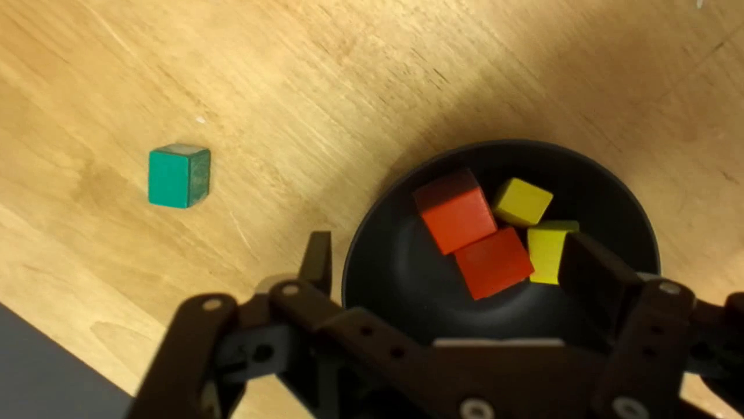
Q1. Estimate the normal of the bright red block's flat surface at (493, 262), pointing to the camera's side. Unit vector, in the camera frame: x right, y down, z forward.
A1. (-0.07, 0.23, -0.97)

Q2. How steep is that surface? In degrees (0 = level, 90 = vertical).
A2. 4 degrees

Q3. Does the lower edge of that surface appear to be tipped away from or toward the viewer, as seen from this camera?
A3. Away from the viewer

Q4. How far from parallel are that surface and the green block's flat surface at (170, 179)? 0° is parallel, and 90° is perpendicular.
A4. 4 degrees

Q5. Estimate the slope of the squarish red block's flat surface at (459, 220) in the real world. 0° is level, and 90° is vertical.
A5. 3 degrees

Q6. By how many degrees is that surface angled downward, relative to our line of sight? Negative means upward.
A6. 21

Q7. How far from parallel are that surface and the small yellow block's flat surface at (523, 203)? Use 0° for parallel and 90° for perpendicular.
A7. 4 degrees

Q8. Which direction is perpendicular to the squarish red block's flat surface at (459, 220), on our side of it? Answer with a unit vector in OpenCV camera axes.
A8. (-0.03, 0.33, -0.94)

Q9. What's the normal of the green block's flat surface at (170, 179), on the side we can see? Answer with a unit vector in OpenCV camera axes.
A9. (0.00, 0.27, -0.96)

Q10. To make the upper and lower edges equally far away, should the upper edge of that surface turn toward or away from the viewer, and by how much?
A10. Turn it 13 degrees away from the viewer

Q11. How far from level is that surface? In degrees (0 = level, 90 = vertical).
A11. 2 degrees

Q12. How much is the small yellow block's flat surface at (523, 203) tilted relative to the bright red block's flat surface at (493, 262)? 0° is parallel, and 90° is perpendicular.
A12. 3 degrees

